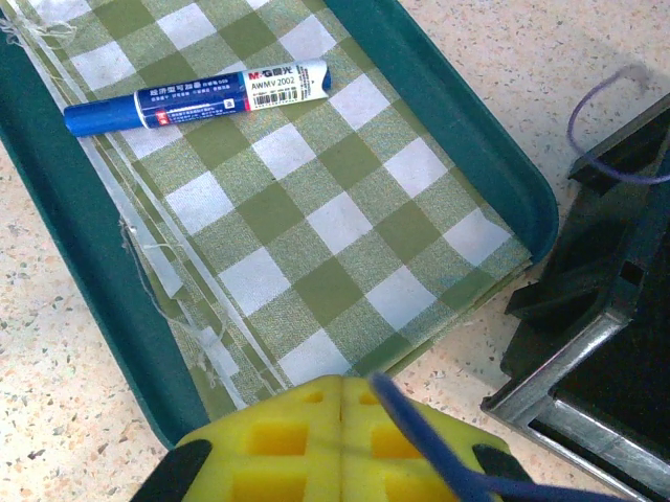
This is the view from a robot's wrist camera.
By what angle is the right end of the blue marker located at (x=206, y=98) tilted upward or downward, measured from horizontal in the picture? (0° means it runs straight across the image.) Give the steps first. Ends: right (x=329, y=75); left (x=66, y=124)
Result: up by 11°
